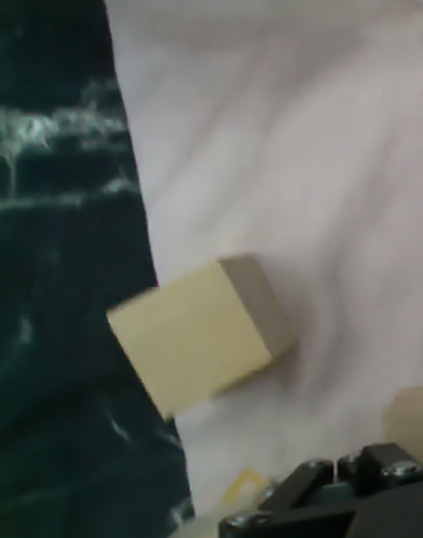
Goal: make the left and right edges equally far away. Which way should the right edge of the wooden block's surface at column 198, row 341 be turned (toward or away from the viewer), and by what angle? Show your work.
Normal (right, down, forward): (-0.31, 0.04, -0.95)
Result: turn it away from the viewer by 19 degrees
